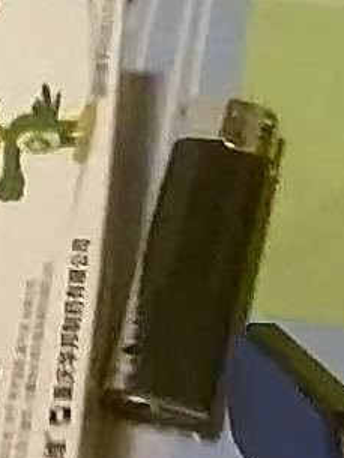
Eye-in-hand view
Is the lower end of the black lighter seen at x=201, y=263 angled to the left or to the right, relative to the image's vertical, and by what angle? Left by 14 degrees
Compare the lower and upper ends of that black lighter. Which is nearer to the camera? Lower
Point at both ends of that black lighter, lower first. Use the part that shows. x=160, y=426 and x=239, y=99
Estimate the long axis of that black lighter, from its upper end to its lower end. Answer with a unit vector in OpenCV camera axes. (-0.20, 0.78, -0.59)
